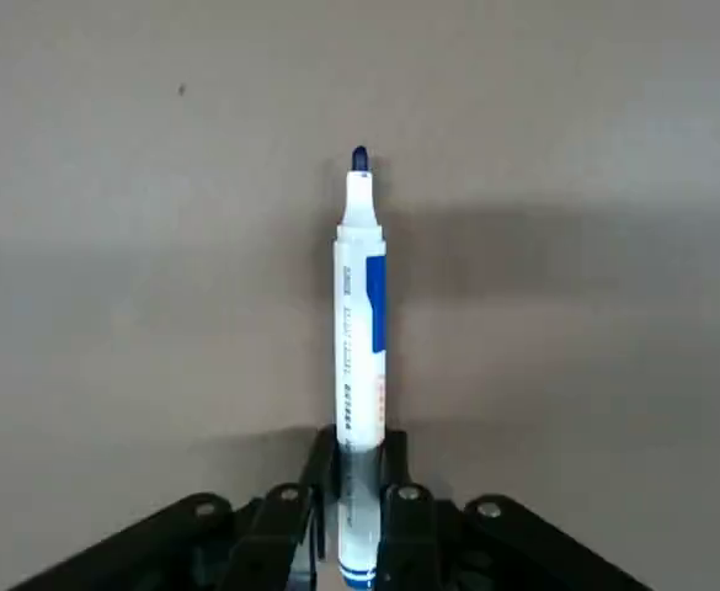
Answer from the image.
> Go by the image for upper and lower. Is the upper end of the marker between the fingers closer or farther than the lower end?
closer
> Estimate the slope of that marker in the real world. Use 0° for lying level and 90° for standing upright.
0°
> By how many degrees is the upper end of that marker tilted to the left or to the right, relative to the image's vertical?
0°
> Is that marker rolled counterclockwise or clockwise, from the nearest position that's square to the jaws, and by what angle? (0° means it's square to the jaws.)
1° CW
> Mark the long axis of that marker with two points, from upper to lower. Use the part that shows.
x=360, y=147 and x=359, y=588
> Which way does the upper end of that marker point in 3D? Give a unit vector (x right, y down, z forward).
(0.00, -0.99, -0.14)
